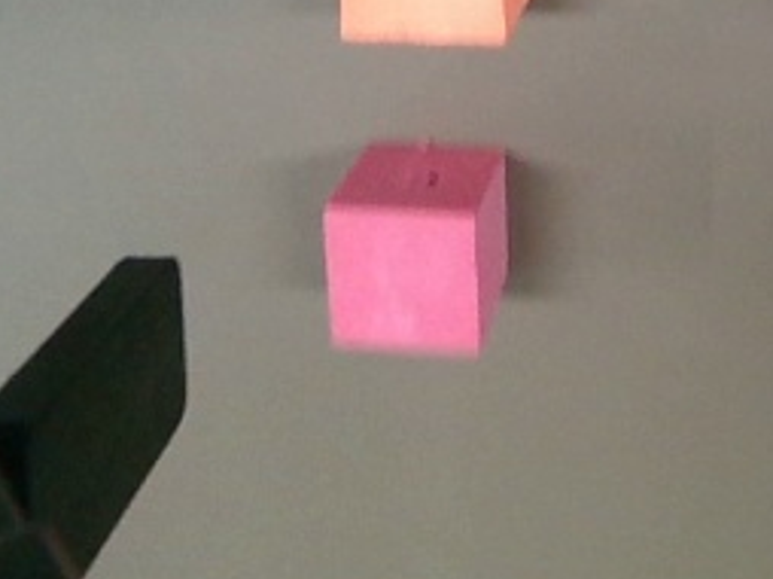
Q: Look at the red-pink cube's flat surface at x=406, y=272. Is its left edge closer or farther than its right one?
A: farther
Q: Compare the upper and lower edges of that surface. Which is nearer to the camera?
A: the upper edge
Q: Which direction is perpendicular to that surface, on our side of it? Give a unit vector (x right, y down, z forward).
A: x=-0.28, y=0.51, z=-0.82
